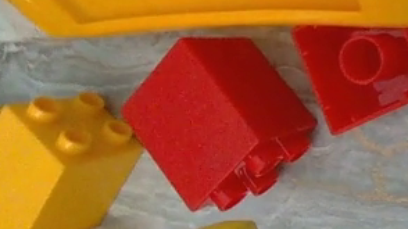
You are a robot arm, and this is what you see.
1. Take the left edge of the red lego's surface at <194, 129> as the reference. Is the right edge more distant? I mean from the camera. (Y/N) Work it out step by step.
Normal (right, down, forward): x=-0.65, y=0.12, z=-0.75
Result: N
